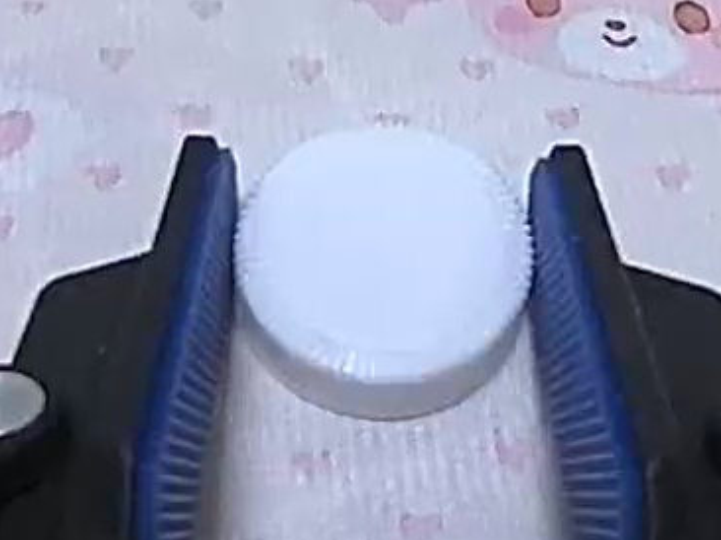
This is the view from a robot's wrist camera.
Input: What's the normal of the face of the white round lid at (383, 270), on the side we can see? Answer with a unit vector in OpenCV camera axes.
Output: x=0.05, y=-0.40, z=-0.91
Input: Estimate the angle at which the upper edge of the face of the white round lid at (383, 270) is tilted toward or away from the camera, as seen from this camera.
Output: Away from the camera by 24 degrees.
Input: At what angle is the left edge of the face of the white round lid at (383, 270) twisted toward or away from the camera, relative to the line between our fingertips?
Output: Toward the camera by 3 degrees.
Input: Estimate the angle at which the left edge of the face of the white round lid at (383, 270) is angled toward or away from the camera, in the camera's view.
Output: Toward the camera by 4 degrees.
